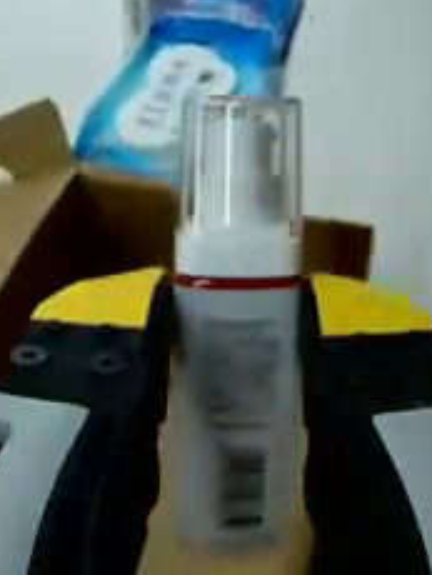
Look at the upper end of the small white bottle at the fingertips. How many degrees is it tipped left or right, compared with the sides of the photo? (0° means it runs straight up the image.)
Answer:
right by 1 degree
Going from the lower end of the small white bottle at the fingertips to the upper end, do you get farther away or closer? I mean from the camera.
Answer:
closer
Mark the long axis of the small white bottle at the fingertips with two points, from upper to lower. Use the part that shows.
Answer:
(242, 96) and (237, 549)
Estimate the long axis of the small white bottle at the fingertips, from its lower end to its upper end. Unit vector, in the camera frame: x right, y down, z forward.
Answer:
(0.01, -0.99, -0.17)
